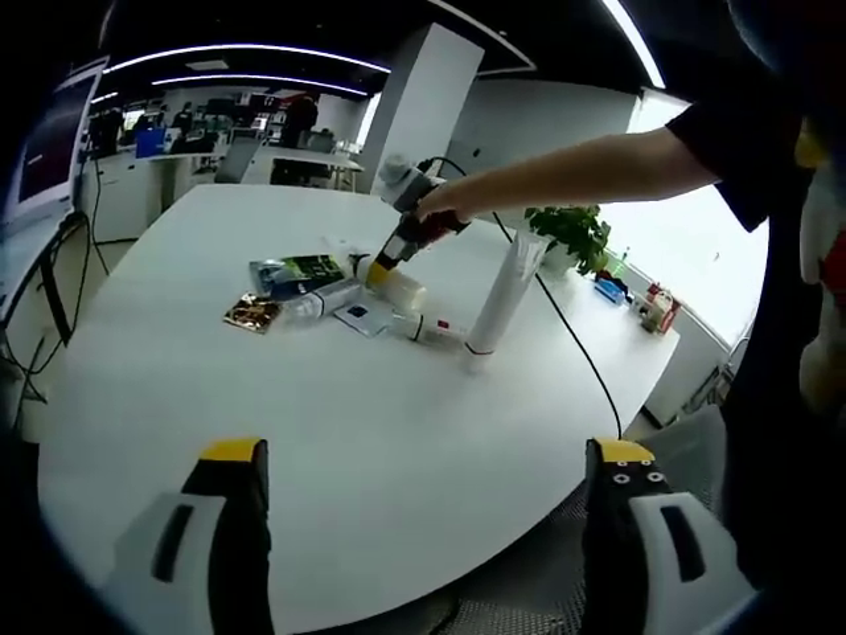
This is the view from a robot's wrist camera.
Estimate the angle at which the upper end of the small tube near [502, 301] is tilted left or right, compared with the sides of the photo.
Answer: Right by 25°
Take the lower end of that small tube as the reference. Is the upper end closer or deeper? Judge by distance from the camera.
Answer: Closer
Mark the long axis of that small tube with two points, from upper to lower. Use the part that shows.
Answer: [533, 231] and [469, 369]
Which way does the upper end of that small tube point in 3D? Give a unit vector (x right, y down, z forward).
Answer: x=0.28, y=-0.83, z=-0.48
